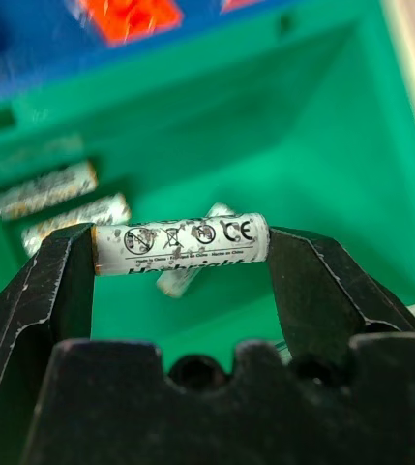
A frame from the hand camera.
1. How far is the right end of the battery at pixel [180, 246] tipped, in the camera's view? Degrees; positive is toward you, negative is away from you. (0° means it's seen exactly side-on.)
-8
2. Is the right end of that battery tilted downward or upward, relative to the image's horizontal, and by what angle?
up by 6 degrees
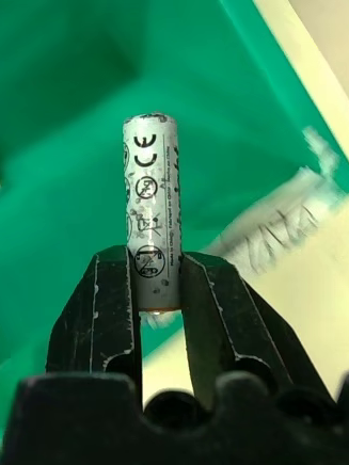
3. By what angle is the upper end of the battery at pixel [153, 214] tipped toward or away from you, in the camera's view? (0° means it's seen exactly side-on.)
away by 6 degrees
